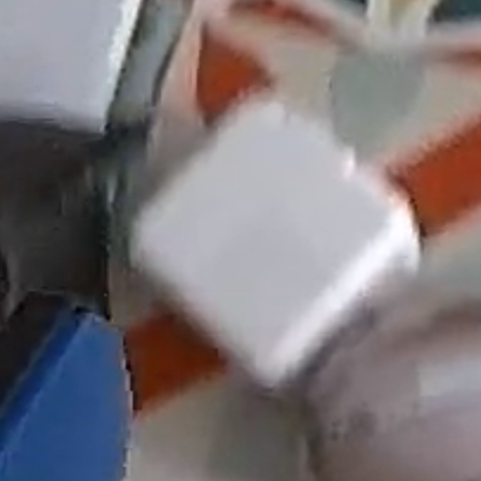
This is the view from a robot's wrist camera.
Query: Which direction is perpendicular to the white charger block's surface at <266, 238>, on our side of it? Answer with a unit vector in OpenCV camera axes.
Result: [-0.18, -0.26, -0.95]
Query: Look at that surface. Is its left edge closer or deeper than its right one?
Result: Deeper
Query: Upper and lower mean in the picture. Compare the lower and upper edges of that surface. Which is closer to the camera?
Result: Lower
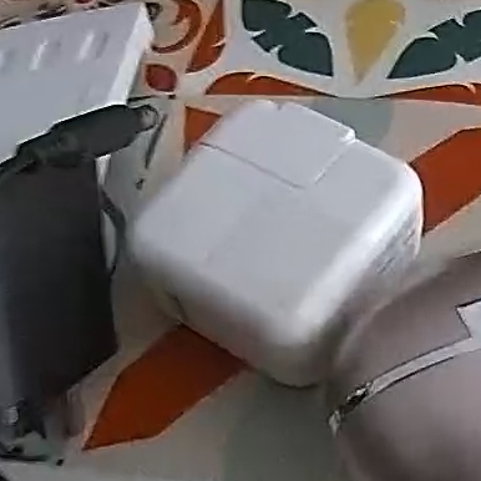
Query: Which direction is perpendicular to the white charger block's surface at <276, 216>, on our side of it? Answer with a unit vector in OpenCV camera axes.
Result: [-0.18, -0.49, -0.86]
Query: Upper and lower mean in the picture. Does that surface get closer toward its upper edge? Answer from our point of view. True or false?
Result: False
